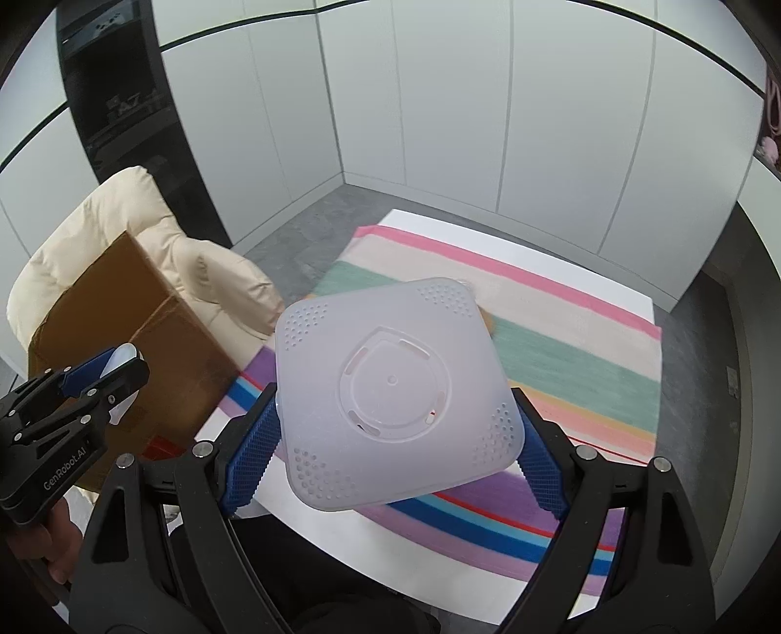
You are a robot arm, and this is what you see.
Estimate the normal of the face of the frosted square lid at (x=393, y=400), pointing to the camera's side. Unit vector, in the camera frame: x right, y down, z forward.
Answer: [0.01, -0.48, -0.88]
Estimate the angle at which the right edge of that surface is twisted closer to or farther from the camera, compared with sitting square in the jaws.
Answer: farther from the camera by 1°
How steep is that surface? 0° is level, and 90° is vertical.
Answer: 10°
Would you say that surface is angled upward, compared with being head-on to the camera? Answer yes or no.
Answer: yes
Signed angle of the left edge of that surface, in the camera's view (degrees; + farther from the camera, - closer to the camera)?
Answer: -1
